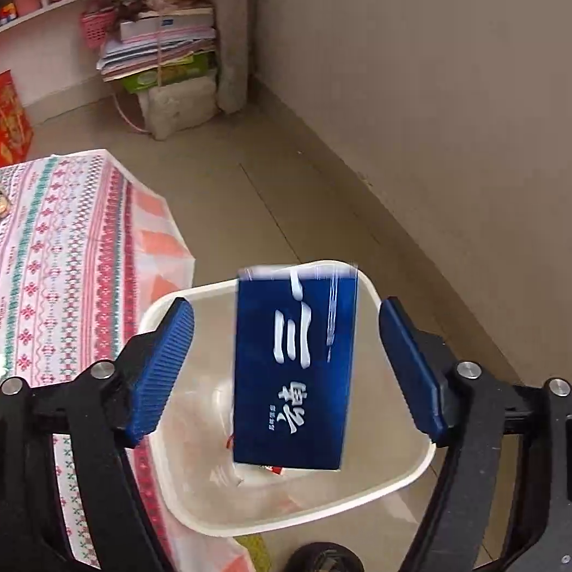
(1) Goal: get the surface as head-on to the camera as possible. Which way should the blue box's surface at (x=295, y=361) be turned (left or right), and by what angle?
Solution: turn it 4 deg right
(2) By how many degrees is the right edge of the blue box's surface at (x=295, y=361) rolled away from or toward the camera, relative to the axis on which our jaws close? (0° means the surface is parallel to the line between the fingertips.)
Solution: 5 deg toward
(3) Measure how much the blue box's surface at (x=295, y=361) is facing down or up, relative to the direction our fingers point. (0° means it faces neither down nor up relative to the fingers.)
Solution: 34 deg up
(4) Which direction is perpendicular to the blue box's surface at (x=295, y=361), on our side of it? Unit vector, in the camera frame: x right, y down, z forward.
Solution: x=-0.09, y=-0.14, z=-0.99
